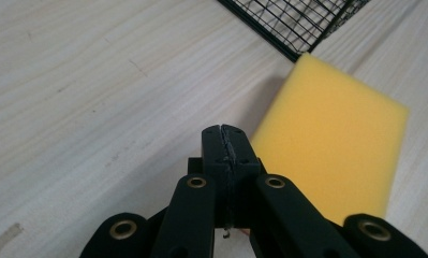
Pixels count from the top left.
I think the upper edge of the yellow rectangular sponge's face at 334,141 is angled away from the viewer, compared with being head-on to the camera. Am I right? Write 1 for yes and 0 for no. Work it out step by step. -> Normal (right, down, forward): [0.16, -0.38, -0.91]
Result: 1
